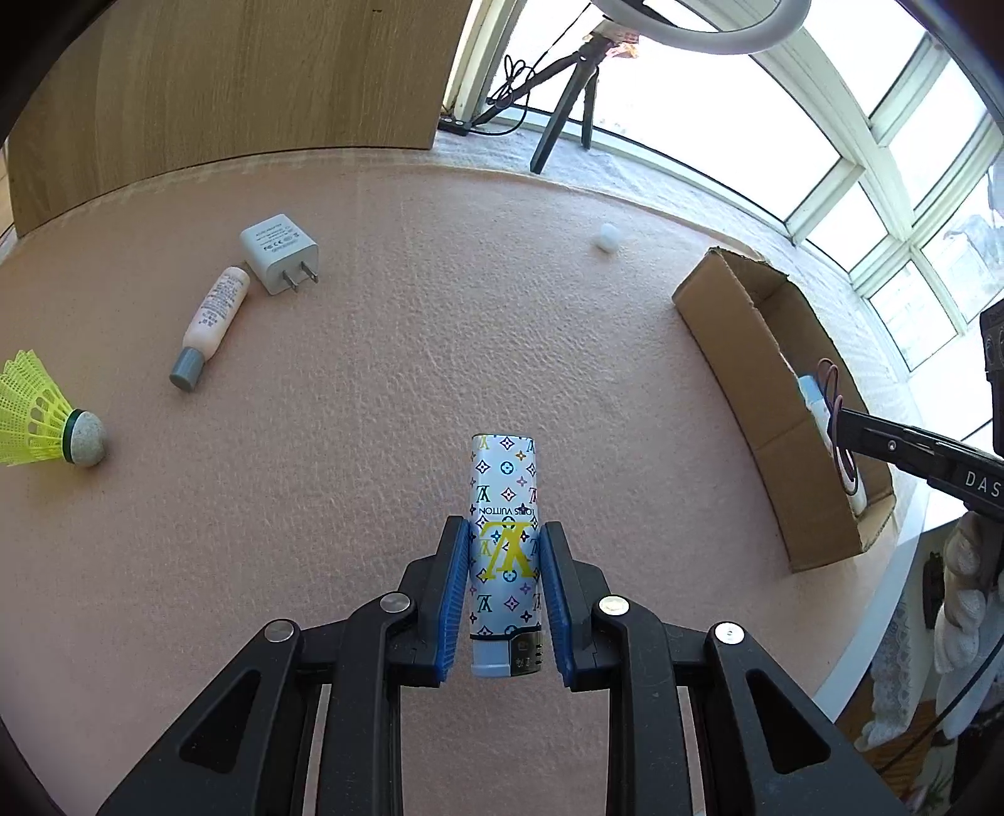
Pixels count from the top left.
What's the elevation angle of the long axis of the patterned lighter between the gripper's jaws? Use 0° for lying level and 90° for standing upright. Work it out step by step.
Ends: upper column 503, row 434; lower column 508, row 677
Axis, lower to upper (right, down, forward): x=-0.01, y=-0.88, z=0.47
Up: x=0.30, y=-0.49, z=-0.82
Result: 2 degrees

